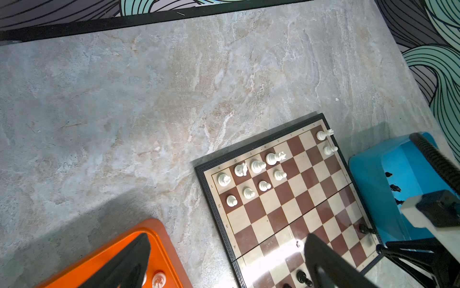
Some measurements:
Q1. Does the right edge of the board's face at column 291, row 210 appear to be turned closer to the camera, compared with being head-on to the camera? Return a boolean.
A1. False

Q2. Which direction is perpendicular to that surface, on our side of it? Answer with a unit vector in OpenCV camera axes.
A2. [0.27, -0.22, -0.94]

